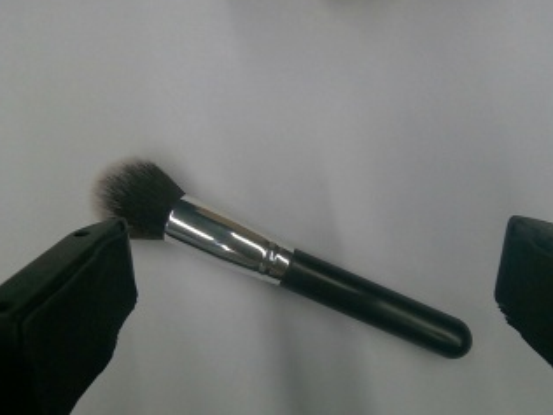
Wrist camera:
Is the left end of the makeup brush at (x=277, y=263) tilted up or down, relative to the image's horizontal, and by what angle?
Up by 24°.
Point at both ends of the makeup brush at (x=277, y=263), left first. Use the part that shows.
(x=96, y=182) and (x=469, y=347)
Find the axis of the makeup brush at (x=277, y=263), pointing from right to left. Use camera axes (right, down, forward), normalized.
x=-0.92, y=-0.40, z=0.03
